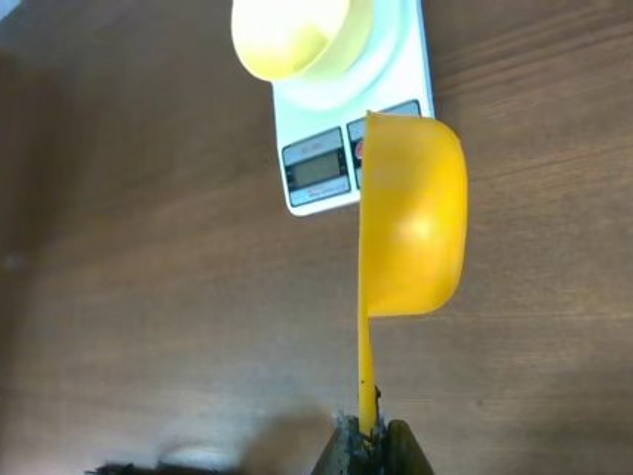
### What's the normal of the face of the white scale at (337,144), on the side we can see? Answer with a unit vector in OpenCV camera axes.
[-0.63, 0.03, -0.78]

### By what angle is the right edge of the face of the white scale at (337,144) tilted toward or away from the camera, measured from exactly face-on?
37 degrees toward.

